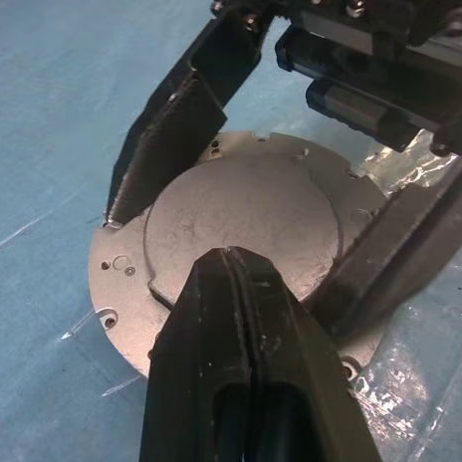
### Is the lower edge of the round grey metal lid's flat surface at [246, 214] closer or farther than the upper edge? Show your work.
Normal (right, down, forward): x=-0.07, y=-0.52, z=-0.85
Result: closer

